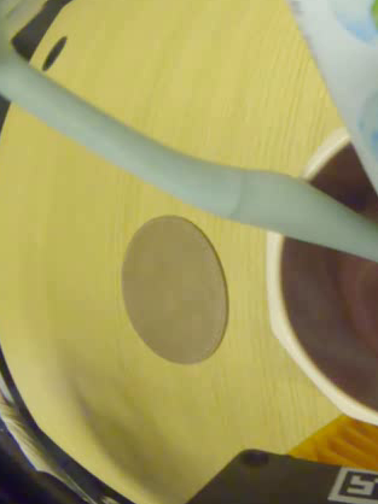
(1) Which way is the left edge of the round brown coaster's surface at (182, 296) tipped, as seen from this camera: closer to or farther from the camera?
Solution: farther
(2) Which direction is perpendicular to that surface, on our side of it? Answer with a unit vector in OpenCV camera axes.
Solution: (-0.68, -0.02, -0.73)
